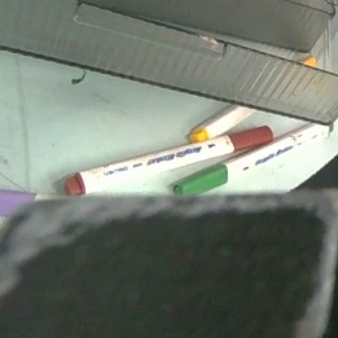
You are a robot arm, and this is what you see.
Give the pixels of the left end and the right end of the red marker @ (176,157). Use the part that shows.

(64,185) and (272,132)

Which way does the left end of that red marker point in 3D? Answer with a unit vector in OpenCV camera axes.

(-0.90, 0.22, -0.37)

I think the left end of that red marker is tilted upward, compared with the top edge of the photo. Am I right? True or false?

false

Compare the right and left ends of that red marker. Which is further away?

right

